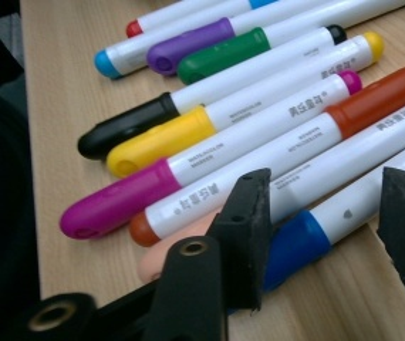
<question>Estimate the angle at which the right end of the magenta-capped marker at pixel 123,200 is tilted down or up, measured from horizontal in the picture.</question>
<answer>29 degrees up</answer>
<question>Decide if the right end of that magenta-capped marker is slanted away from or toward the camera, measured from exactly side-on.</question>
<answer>toward</answer>
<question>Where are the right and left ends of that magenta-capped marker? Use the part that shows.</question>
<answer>172,172 and 64,233</answer>
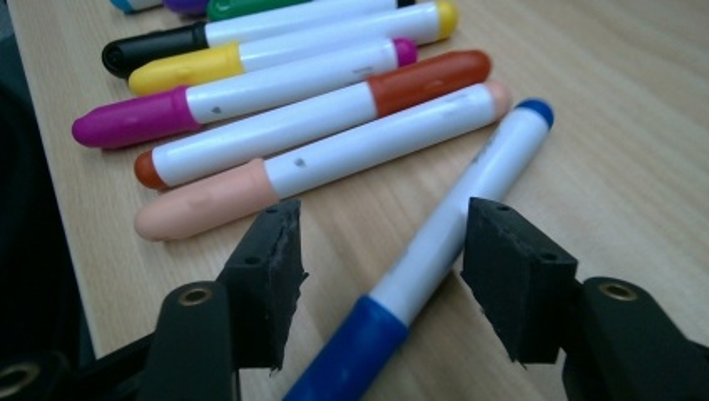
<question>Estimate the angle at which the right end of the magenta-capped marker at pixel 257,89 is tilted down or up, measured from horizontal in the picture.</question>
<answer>15 degrees up</answer>
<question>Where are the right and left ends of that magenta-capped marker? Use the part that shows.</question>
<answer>415,47 and 75,138</answer>
